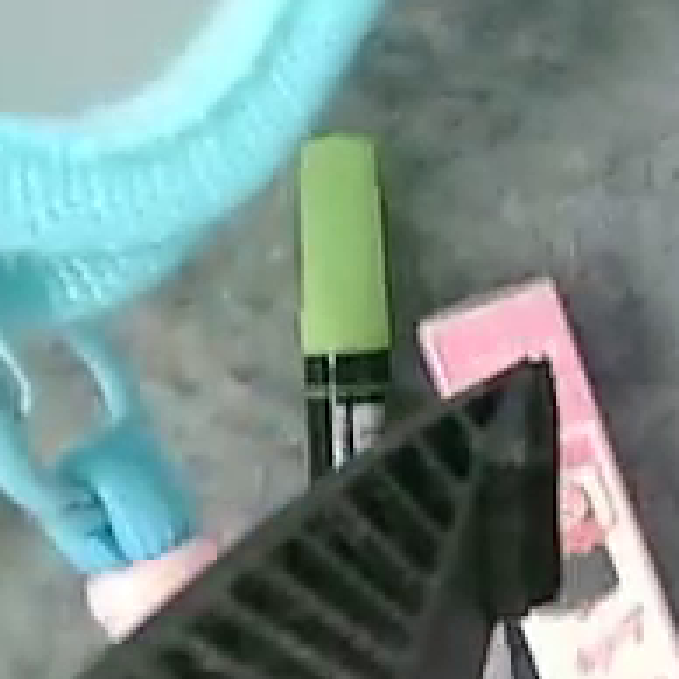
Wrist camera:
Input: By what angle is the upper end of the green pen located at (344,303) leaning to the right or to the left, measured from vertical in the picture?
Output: Left by 2 degrees
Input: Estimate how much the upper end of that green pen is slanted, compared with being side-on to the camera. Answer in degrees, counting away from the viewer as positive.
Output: 8
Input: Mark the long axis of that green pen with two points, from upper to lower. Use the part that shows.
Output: (337,134) and (351,475)
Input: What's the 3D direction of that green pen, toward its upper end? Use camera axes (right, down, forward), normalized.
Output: (-0.05, -0.99, 0.11)
